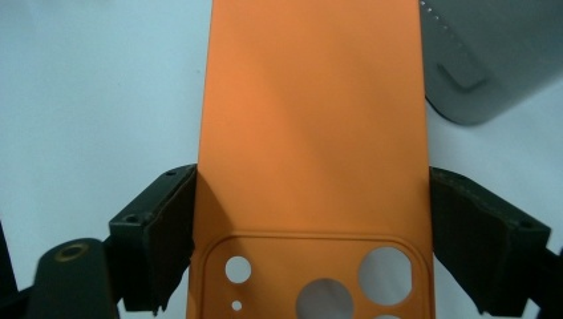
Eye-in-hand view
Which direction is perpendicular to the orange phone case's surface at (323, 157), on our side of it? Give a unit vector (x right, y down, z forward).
[-0.01, -0.21, -0.98]
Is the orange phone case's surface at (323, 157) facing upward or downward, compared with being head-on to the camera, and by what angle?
Up by 12°
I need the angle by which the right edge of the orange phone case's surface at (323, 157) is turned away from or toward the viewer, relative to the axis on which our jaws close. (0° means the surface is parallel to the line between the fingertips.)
Toward by 1°
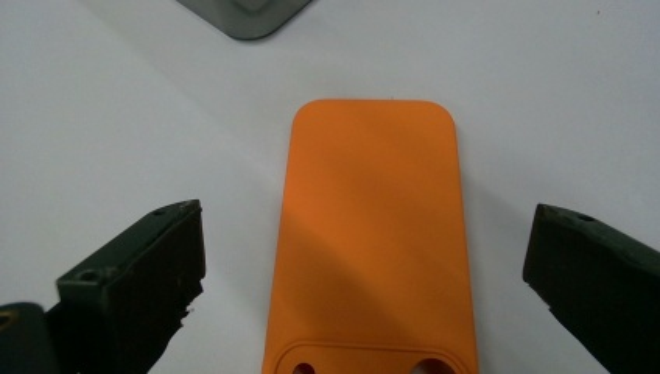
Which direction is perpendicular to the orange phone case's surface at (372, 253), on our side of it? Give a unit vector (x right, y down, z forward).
[-0.08, -0.38, -0.92]
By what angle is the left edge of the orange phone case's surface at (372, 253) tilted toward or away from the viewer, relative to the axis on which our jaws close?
Away by 5°
